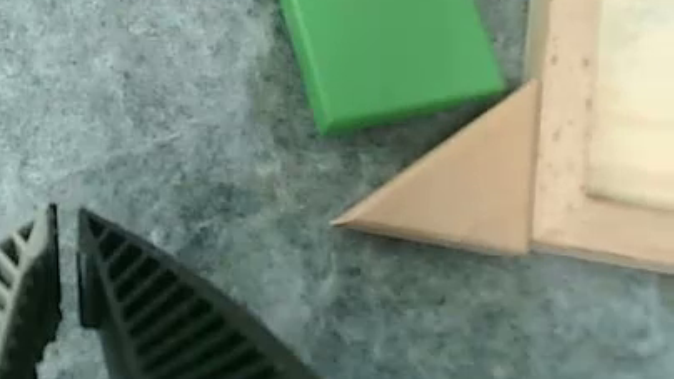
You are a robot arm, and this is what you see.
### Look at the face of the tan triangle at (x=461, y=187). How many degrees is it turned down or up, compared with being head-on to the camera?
up by 11 degrees

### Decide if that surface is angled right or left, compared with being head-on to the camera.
right

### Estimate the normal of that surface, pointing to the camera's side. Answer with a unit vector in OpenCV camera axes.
[0.20, -0.17, -0.97]

